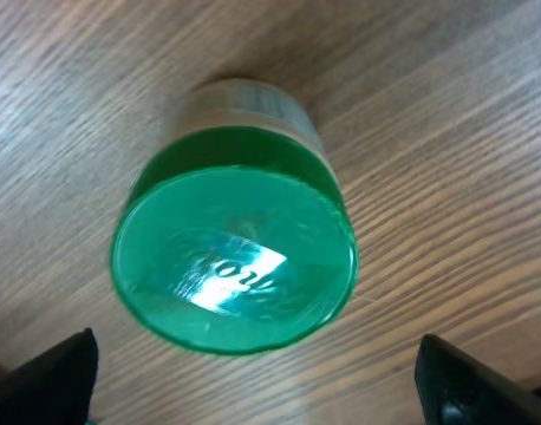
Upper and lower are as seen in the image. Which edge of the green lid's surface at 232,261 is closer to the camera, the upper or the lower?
The upper edge.

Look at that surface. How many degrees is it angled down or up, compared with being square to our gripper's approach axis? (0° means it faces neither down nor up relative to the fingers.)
3 deg down.

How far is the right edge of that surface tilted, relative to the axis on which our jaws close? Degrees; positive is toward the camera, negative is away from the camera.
-2

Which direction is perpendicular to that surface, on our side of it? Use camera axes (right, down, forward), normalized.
(0.06, 0.46, -0.88)

